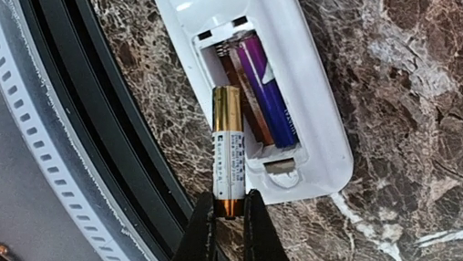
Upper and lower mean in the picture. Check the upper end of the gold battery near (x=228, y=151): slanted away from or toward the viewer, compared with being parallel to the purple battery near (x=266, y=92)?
Away.

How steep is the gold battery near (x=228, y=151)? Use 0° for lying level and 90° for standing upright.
24 degrees.

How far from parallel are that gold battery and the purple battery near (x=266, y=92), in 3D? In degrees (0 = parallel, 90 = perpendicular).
27 degrees.

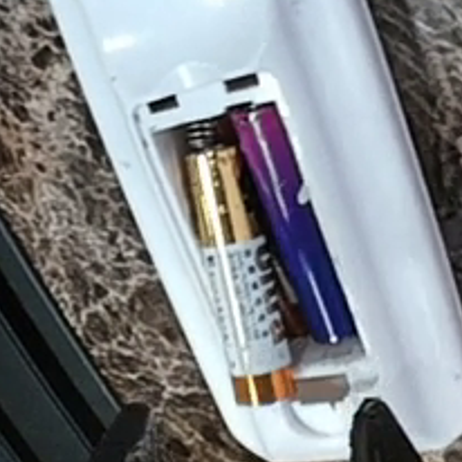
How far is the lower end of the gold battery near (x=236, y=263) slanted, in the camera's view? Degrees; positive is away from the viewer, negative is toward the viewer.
11

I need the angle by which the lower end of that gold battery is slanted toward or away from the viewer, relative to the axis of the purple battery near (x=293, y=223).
Toward by 10 degrees.

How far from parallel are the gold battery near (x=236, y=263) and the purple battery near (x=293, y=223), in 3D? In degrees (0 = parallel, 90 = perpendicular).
12 degrees.

